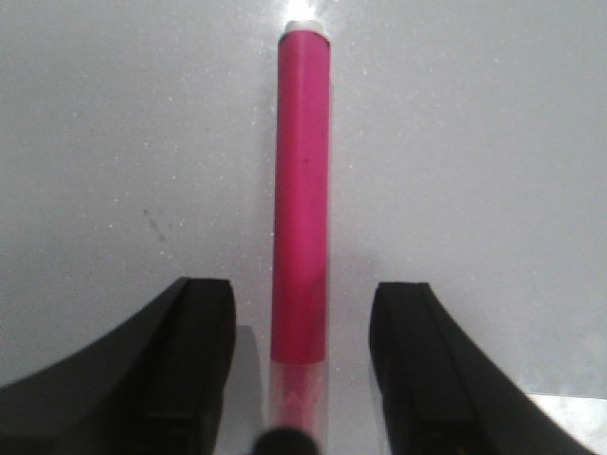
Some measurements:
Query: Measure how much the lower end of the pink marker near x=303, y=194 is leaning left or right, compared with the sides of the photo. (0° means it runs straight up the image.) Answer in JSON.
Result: {"direction": "left", "degrees": 2}
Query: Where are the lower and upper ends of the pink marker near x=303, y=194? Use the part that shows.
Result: x=298, y=363 and x=307, y=21
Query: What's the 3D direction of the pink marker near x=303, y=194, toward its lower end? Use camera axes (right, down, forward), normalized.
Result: x=-0.03, y=1.00, z=-0.06
